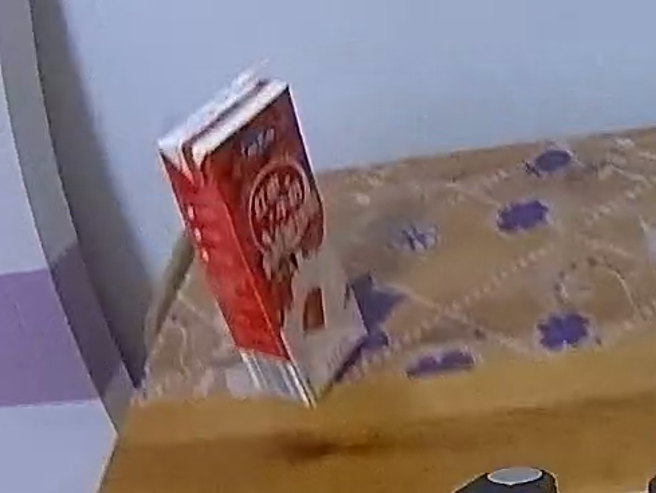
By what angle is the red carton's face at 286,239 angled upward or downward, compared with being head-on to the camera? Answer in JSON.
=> {"direction": "down", "degrees": 9}
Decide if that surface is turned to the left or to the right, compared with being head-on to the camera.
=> Right
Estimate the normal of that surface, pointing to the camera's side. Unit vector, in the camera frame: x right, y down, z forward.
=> [0.75, 0.11, -0.65]
